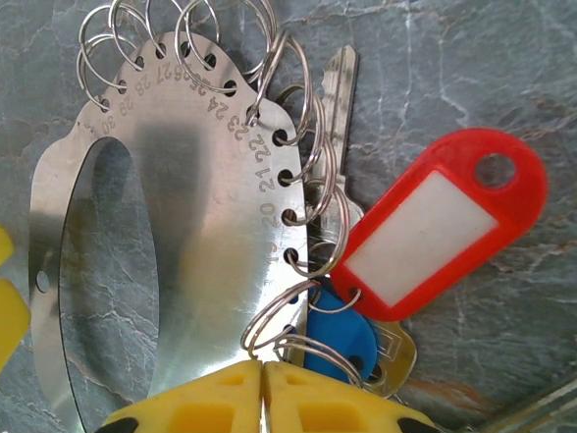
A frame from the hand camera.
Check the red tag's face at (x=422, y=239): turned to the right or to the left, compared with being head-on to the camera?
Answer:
Left.
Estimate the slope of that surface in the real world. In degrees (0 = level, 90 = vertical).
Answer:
2°.
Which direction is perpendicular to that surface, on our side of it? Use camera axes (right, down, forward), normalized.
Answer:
[-0.51, 0.16, -0.85]
